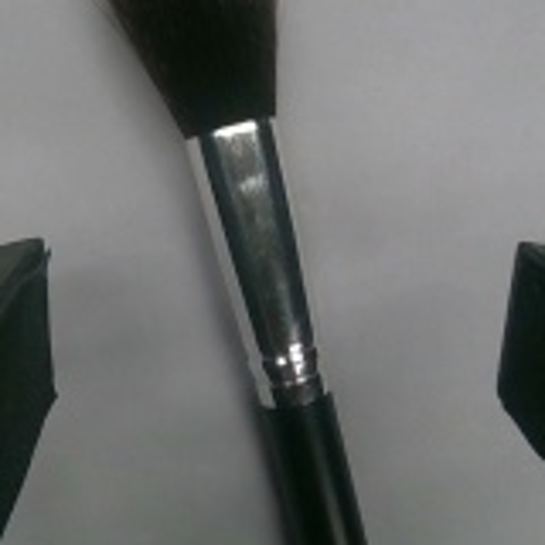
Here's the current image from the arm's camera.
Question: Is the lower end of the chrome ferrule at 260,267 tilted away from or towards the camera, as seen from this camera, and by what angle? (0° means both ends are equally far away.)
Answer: away by 6°

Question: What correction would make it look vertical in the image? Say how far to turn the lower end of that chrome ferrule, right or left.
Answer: turn it left by 13°

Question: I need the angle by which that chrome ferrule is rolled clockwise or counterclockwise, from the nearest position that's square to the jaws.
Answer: counterclockwise by 13°

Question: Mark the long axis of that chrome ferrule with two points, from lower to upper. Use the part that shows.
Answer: 292,406 and 229,127

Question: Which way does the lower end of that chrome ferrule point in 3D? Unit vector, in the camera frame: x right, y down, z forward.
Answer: x=0.22, y=0.97, z=0.11

